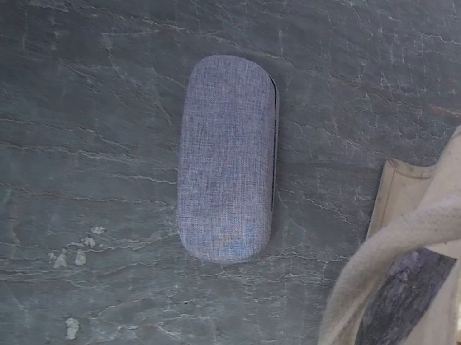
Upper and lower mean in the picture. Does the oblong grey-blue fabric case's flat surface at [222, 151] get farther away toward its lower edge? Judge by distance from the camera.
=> No
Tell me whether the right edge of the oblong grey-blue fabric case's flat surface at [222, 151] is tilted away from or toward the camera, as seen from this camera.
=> Toward
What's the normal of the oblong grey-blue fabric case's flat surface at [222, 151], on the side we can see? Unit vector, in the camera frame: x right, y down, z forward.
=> (-0.32, -0.33, -0.89)
